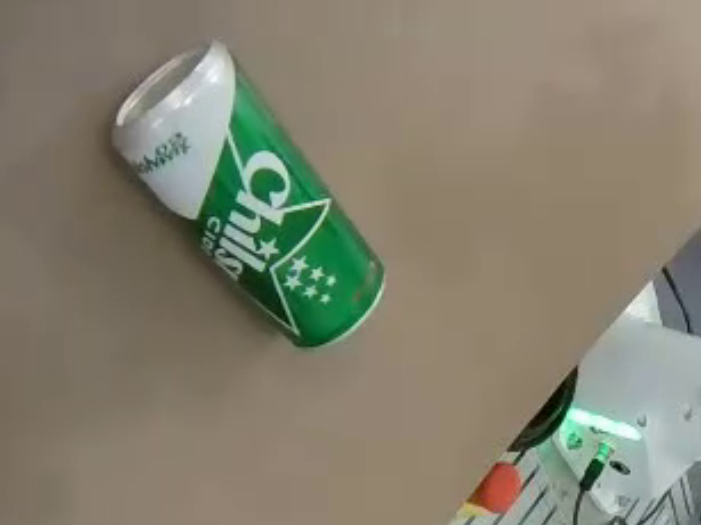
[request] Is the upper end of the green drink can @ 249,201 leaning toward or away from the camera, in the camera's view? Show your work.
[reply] Ends: upper 151,74; lower 353,328
Axis, lower to upper (right, down, forward): [-0.52, -0.67, -0.53]
Result: toward the camera
